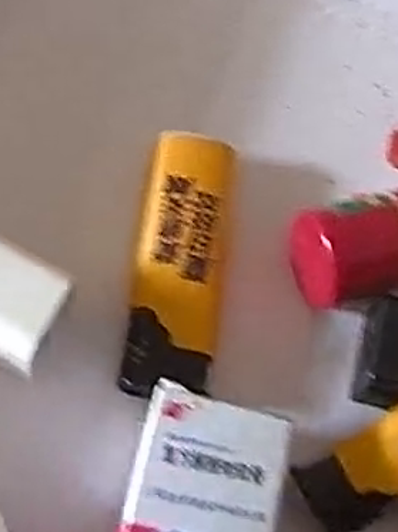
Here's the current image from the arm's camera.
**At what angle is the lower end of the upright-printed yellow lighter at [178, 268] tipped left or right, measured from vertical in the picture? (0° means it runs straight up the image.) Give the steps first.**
Ends: lower [158, 399]; upper [199, 136]
Result: 9 degrees left

